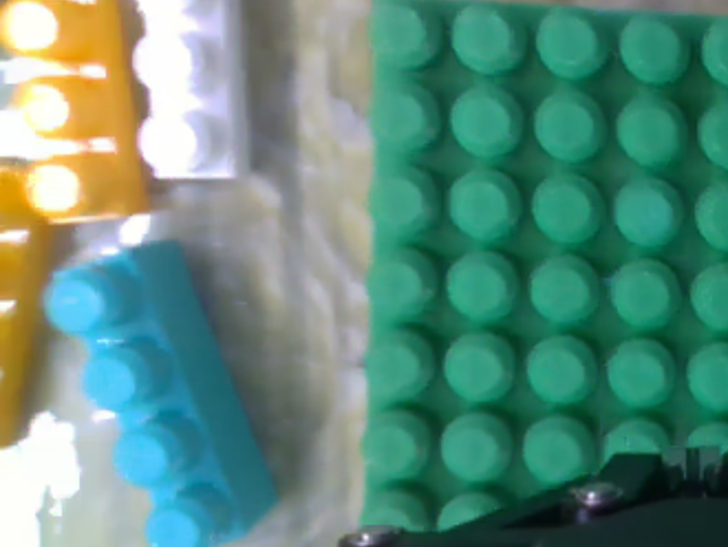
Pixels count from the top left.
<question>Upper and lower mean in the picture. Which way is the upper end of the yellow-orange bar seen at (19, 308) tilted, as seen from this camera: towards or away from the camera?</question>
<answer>Towards</answer>
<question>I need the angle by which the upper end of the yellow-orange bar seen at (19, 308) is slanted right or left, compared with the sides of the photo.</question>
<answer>3° right</answer>
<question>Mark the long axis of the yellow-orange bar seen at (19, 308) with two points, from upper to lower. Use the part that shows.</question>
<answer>(27, 173) and (13, 445)</answer>
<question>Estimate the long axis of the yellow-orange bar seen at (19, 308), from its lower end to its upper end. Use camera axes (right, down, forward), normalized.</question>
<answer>(0.11, -0.93, -0.36)</answer>
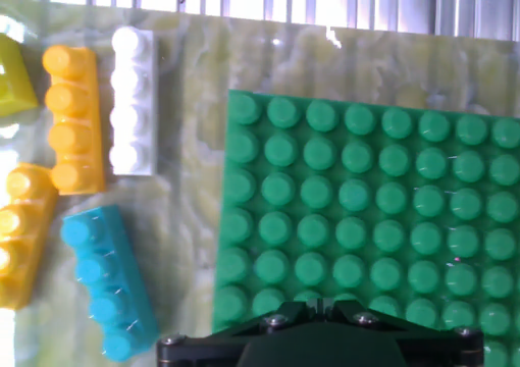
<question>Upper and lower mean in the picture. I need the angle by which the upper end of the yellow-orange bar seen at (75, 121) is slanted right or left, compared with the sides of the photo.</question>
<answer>4° left</answer>
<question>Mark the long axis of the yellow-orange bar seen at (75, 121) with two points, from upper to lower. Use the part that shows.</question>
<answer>(70, 45) and (80, 194)</answer>
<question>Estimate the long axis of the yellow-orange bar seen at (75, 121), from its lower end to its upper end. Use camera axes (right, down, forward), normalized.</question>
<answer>(-0.07, -1.00, 0.00)</answer>
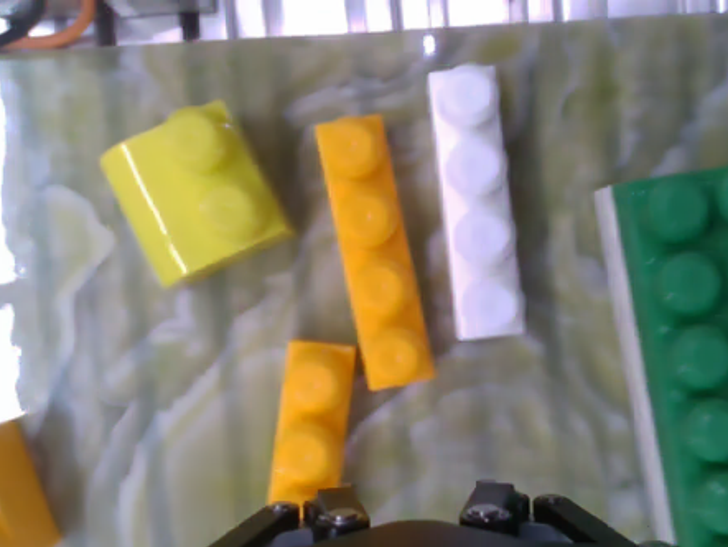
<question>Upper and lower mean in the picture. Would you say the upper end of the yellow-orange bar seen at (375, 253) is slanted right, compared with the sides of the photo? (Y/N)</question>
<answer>N</answer>
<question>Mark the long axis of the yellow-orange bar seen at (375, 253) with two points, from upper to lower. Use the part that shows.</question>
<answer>(348, 117) and (402, 385)</answer>
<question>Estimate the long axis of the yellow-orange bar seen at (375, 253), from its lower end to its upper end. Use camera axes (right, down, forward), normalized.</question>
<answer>(-0.20, -0.98, -0.01)</answer>
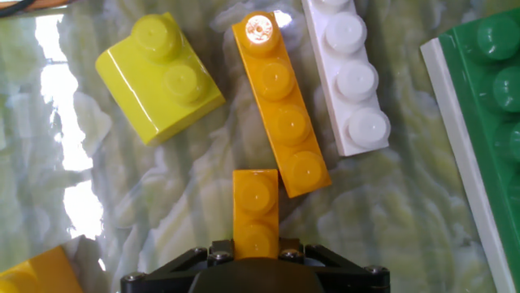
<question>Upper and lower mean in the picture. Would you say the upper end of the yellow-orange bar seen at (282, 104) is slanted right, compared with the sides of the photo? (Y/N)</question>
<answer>N</answer>
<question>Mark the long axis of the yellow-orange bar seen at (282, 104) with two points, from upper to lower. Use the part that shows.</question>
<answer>(253, 12) and (309, 192)</answer>
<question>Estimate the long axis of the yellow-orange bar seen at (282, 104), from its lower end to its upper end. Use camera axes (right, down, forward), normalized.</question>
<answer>(-0.31, -0.95, -0.04)</answer>
